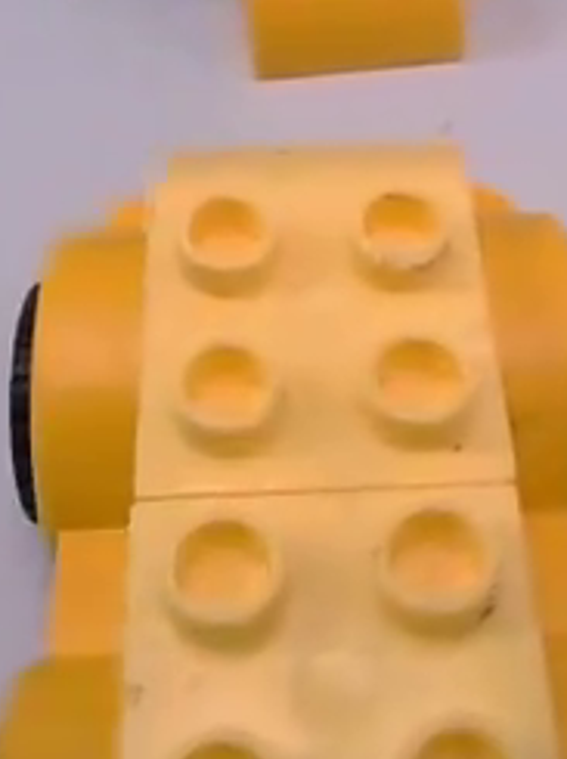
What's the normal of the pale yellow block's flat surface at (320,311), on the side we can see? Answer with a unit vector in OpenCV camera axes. (-0.03, -0.47, -0.88)
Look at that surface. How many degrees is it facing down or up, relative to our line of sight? up by 31°
